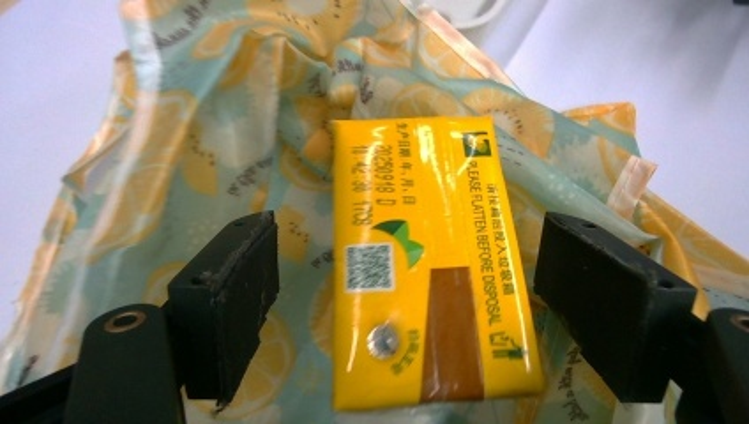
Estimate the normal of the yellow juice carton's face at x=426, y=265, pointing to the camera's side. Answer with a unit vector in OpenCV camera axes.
x=0.02, y=-0.36, z=-0.93
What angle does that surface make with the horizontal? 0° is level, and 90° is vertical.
2°
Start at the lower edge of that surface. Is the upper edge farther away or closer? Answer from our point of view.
Farther away
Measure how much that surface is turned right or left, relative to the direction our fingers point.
2° right
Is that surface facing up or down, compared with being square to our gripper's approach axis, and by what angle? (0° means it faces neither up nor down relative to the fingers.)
39° up
